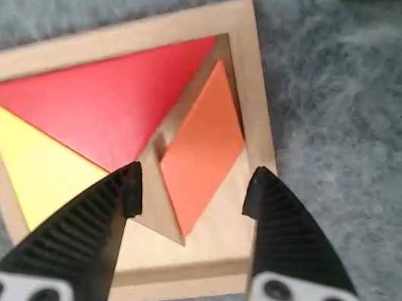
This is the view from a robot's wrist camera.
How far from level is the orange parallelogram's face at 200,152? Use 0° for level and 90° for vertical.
2 degrees
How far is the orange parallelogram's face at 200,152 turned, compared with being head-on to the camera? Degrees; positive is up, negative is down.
-22
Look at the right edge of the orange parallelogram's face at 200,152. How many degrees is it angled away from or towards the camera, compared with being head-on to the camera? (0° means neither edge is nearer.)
2 degrees away
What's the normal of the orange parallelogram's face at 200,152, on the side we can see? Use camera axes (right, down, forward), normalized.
x=0.04, y=0.37, z=-0.93
